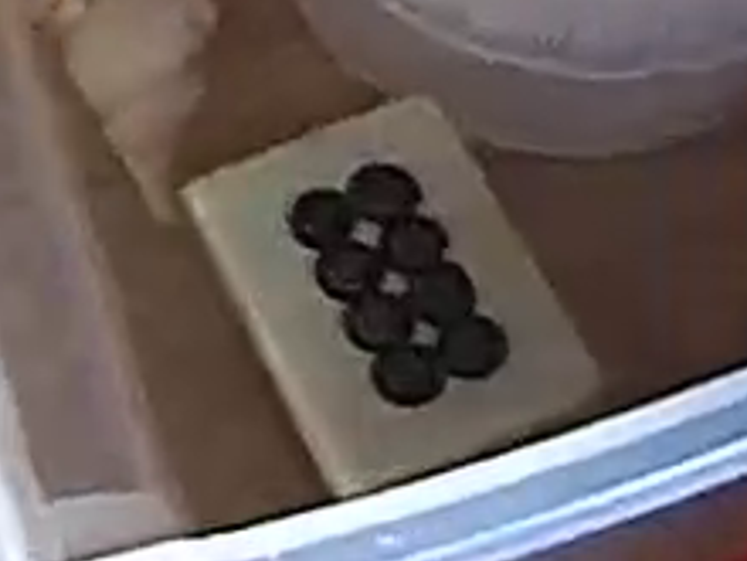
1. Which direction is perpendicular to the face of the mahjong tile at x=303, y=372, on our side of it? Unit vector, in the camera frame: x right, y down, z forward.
[0.03, -0.35, -0.94]
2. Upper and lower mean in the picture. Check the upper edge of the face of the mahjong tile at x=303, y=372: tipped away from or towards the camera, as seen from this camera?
away from the camera
